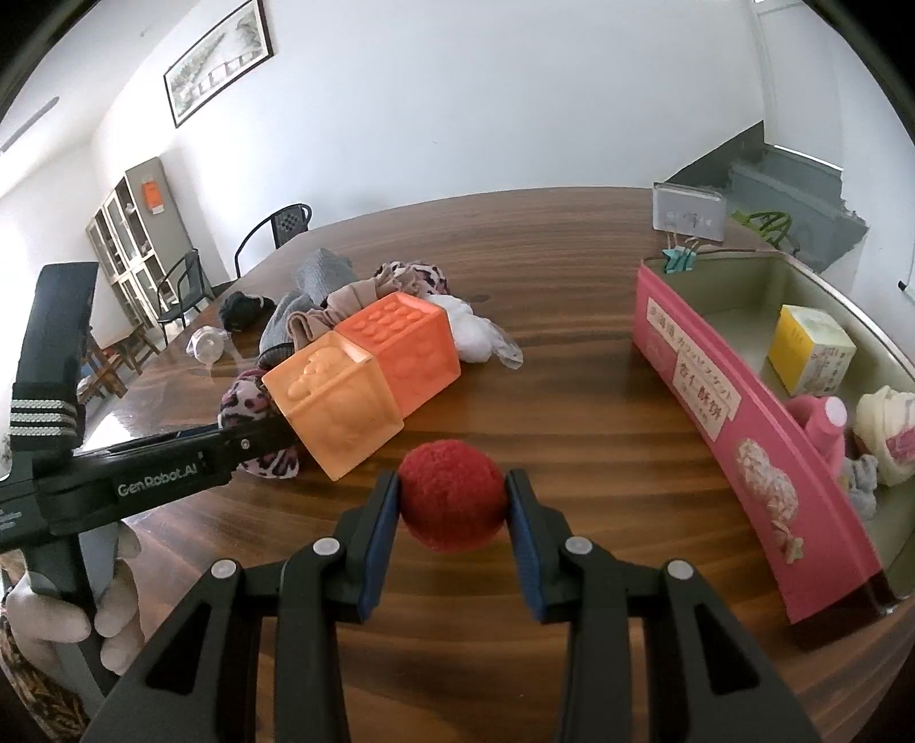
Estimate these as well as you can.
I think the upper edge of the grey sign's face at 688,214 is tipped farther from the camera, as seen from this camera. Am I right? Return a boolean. false
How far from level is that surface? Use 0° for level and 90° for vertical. 87 degrees
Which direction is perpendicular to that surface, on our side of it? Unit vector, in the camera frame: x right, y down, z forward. x=-0.49, y=0.58, z=-0.65
